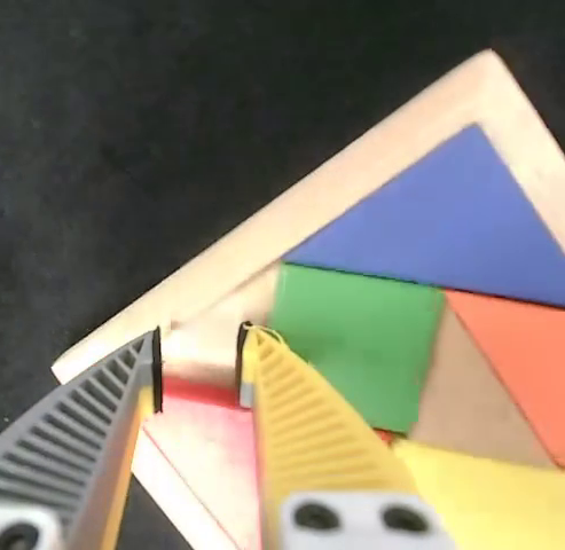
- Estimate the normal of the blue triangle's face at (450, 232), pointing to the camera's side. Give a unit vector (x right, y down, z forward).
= (0.08, 0.23, -0.97)
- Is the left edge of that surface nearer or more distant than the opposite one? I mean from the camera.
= Nearer
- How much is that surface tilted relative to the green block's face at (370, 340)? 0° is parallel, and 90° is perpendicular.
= 2 degrees
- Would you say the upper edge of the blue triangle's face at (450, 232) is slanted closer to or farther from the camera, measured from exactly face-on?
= Closer to the camera
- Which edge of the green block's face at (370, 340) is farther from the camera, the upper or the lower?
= The lower edge
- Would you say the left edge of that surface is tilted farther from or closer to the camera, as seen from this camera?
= Closer to the camera
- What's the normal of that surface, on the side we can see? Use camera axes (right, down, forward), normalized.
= (0.08, 0.20, -0.98)
